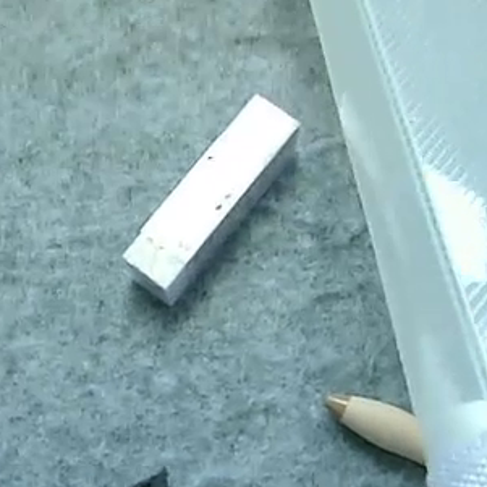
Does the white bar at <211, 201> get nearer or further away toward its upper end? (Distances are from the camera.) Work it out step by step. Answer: Ends: upper <282, 110>; lower <145, 287>
Axis, lower to upper (right, down, forward): x=0.58, y=-0.75, z=0.31
Result: Further away
